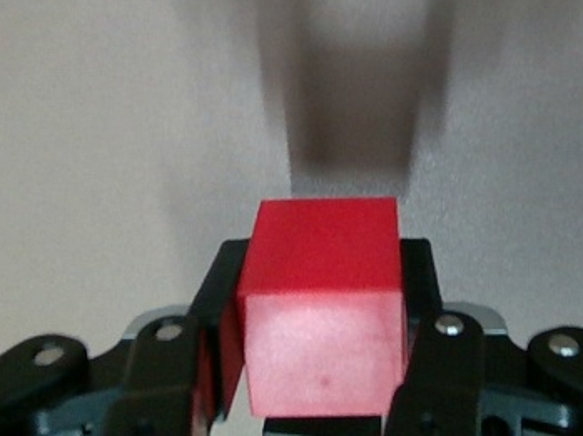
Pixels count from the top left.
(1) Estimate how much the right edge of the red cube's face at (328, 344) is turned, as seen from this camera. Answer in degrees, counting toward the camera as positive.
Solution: 6
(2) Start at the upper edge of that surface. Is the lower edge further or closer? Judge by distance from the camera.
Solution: further
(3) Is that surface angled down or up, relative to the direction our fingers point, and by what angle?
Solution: 8° down
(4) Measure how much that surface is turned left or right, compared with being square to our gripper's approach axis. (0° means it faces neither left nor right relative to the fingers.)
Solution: 2° left
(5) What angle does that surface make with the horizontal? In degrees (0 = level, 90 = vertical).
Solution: 7°
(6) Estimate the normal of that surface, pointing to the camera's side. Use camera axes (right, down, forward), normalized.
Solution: x=-0.14, y=0.50, z=-0.86
